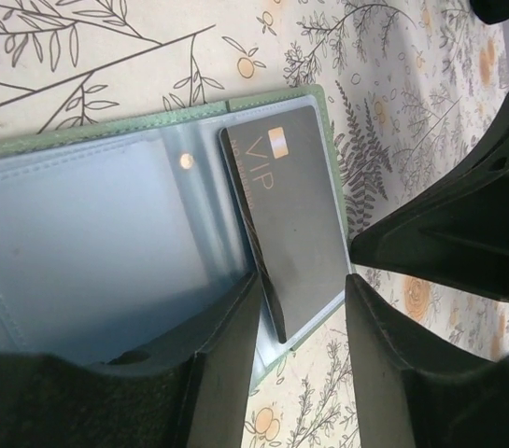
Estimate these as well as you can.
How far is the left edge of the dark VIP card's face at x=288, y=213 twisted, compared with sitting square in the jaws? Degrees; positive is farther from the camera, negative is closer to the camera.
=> -51
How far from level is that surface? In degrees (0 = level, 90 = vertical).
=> 2 deg.
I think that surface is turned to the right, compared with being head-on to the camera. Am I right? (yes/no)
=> Yes.
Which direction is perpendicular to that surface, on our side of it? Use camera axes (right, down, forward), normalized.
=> [0.69, 0.01, -0.72]
